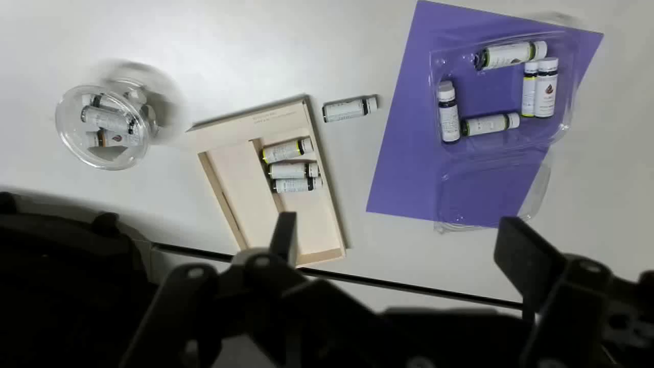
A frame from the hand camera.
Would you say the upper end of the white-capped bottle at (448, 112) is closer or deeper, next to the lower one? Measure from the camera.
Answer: Closer.
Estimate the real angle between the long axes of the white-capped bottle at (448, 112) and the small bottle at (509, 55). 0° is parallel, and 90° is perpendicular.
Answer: 87 degrees.
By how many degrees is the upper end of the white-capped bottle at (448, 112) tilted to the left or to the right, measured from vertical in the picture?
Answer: 6 degrees to the left.
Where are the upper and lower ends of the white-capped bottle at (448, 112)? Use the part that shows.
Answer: (444, 80) and (451, 143)
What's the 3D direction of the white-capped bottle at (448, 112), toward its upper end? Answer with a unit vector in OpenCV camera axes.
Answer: [-0.24, -0.88, -0.41]
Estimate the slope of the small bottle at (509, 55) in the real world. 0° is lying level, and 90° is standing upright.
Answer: 1 degree.
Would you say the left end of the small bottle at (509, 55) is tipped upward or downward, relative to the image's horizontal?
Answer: Downward.
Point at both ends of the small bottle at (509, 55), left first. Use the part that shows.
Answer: (474, 61) and (547, 48)
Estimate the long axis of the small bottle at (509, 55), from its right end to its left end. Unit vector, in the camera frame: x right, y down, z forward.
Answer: [-0.98, 0.16, 0.09]
